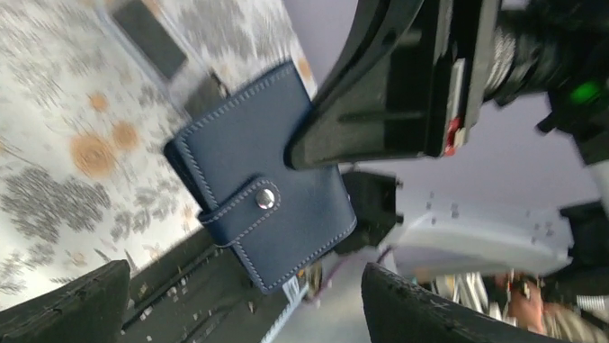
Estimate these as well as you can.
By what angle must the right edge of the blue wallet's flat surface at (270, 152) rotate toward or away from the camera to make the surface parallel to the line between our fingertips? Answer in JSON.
{"turn": "toward", "degrees": 25}

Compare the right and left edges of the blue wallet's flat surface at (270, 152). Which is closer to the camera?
The left edge

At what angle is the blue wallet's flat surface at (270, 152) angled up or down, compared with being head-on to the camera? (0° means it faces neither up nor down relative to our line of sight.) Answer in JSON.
{"direction": "down", "degrees": 8}

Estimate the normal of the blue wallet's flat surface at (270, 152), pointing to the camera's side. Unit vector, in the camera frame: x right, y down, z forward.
x=0.55, y=0.16, z=-0.82

